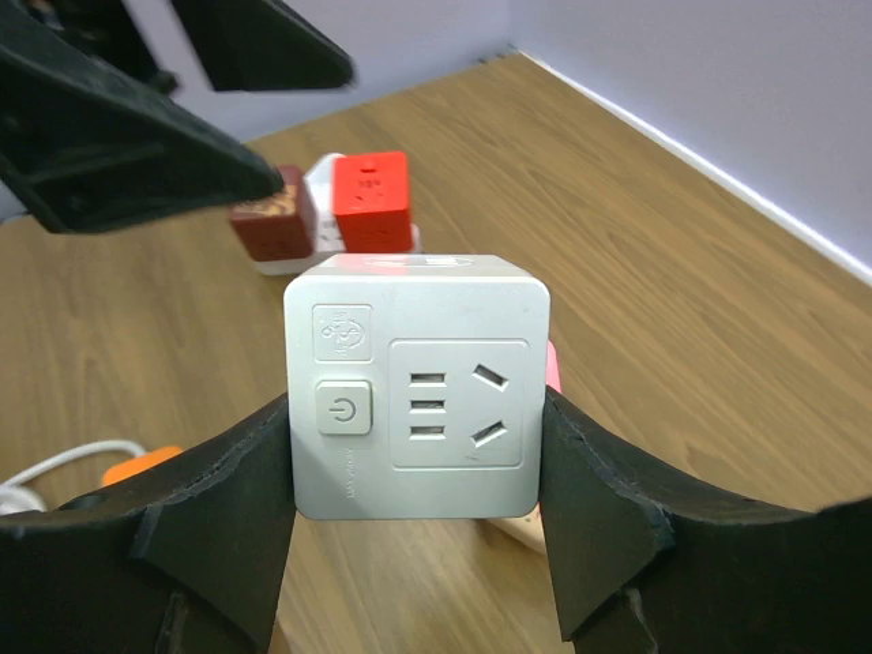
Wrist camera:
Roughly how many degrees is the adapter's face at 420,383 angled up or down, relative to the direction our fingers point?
Up by 41°
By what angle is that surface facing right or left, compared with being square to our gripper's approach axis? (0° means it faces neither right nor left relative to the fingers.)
Right by 3°
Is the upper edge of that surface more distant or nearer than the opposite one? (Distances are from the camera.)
Nearer
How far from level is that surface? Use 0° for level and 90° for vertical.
48°
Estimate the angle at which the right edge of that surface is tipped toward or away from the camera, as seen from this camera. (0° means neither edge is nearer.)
0°
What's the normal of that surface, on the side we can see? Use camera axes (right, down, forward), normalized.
[0.04, 0.15, -0.99]
